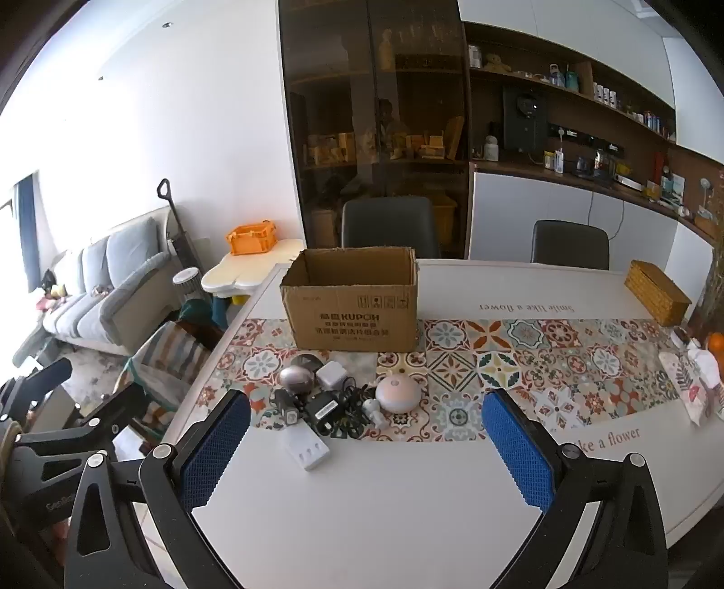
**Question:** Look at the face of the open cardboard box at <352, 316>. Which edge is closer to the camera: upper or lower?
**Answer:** Upper

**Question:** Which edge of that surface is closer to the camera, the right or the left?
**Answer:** Right

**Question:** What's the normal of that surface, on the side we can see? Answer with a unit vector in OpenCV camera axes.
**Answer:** x=-0.11, y=0.58, z=-0.81

